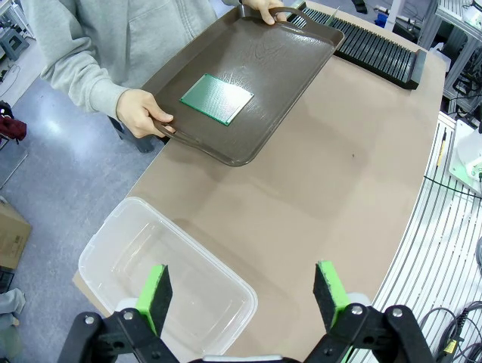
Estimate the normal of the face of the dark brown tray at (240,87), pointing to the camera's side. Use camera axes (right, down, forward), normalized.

(-0.15, -0.38, -0.91)

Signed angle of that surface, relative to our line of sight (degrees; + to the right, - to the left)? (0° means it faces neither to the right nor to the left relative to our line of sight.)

-12

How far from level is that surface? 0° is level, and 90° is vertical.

4°

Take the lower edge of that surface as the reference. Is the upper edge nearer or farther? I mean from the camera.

farther

